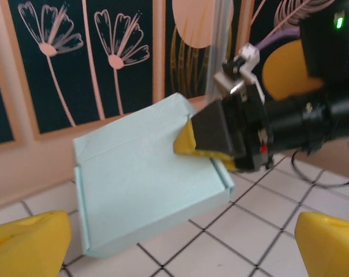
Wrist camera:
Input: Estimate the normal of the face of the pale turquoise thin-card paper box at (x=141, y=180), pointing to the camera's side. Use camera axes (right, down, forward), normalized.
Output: (-0.22, -0.52, -0.83)
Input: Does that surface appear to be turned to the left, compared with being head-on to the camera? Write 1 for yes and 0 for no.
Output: 1
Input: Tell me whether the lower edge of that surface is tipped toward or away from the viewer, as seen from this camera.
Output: Toward.
